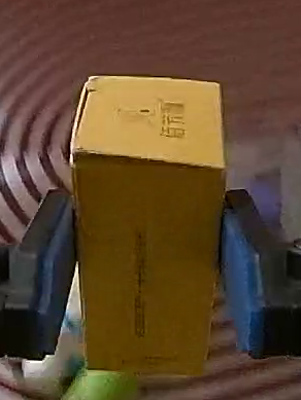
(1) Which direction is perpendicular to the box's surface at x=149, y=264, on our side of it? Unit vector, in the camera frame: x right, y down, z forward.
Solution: [-0.06, 0.54, -0.84]
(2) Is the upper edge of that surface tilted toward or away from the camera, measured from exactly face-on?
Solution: toward
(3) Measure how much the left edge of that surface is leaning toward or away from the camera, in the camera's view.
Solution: 5 degrees away
